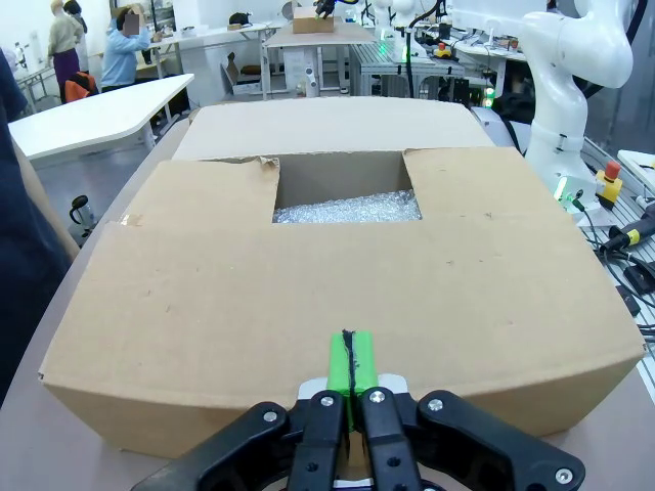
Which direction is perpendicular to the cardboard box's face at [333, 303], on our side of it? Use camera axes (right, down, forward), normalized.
(-0.02, -0.71, -0.70)
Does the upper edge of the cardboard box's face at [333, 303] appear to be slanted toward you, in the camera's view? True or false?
false
